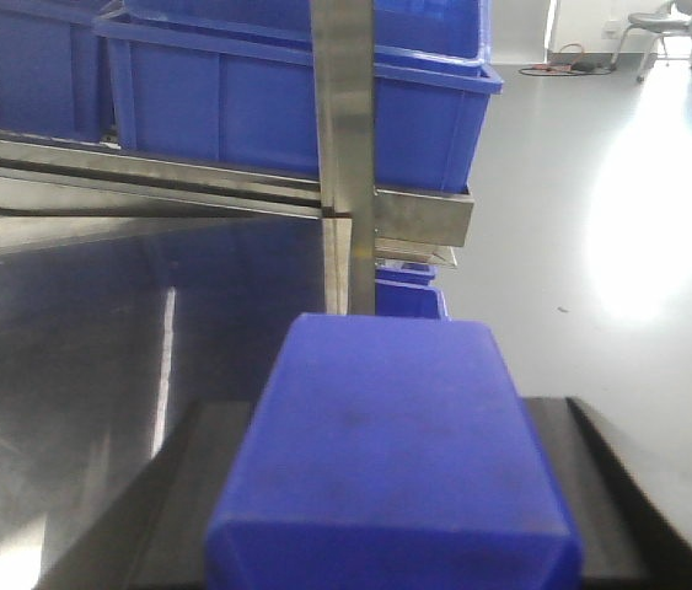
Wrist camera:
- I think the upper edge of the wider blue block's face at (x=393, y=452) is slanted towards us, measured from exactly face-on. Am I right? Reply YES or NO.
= NO
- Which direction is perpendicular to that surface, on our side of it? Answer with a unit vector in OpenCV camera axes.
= [-0.01, -0.90, -0.43]
